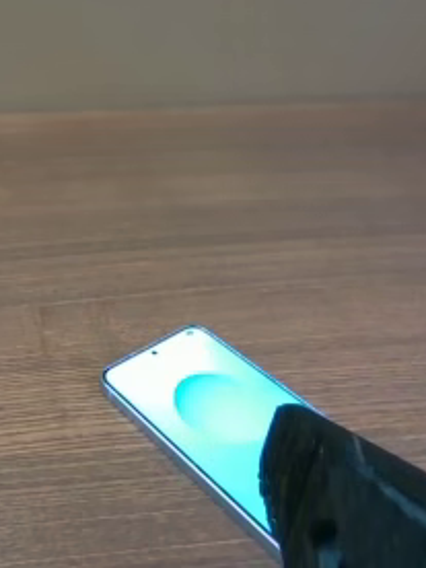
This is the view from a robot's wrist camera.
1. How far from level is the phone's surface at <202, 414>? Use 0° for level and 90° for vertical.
4°.
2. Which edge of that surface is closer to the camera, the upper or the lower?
Lower.
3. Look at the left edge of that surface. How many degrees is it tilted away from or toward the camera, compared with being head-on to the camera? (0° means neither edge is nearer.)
14° toward.
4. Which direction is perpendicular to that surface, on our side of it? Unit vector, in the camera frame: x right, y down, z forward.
x=0.17, y=-0.76, z=-0.63
